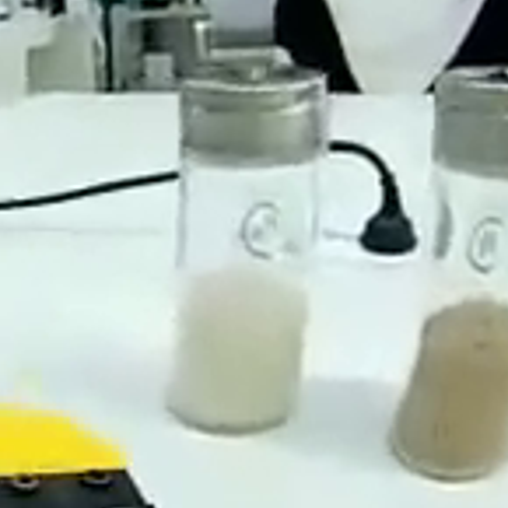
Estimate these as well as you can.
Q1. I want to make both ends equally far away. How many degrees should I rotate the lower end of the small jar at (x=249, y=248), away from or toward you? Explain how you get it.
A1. Ends: lower (x=228, y=433); upper (x=251, y=62)
Axis, upper to lower (right, down, forward): (-0.04, 0.94, 0.34)
Result: Turn it toward me by 21°.

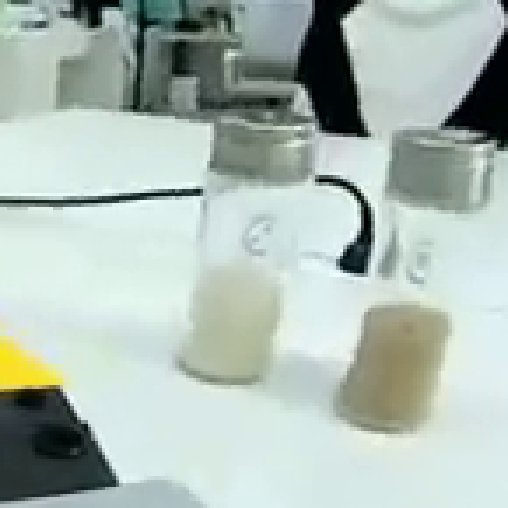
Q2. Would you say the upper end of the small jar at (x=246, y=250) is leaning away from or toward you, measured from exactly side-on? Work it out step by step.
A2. Ends: upper (x=261, y=114); lower (x=219, y=383)
Axis, lower to upper (right, down, forward): (0.11, -0.95, -0.29)
Result: Toward me.

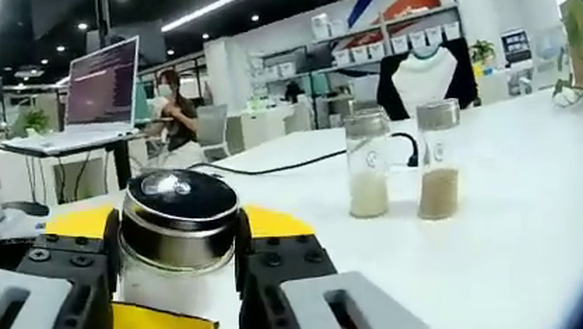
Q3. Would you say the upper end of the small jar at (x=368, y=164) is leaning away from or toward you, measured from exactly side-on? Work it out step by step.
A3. Ends: upper (x=365, y=111); lower (x=367, y=217)
Axis, lower to upper (right, down, forward): (-0.09, -0.97, -0.23)
Result: Toward me.

